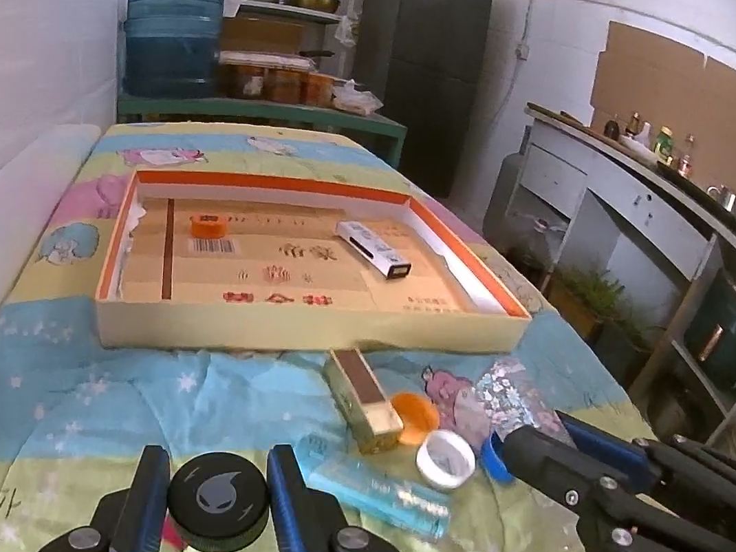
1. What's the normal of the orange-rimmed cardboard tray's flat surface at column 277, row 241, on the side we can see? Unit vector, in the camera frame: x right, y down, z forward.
(0.29, -0.84, -0.46)
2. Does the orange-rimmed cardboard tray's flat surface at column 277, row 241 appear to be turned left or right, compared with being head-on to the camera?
Right
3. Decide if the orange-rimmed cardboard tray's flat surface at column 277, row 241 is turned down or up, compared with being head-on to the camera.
Up
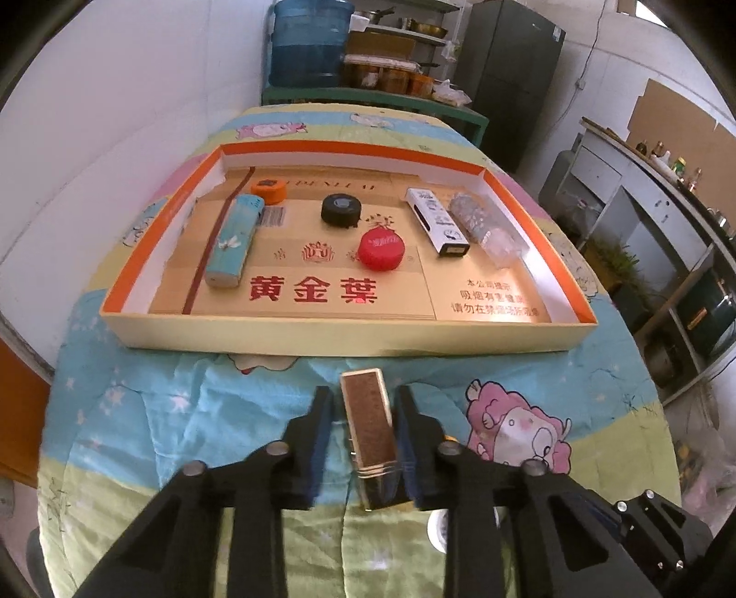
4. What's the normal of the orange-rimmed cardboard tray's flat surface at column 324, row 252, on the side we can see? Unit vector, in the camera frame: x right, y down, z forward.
(0.16, -0.63, -0.76)
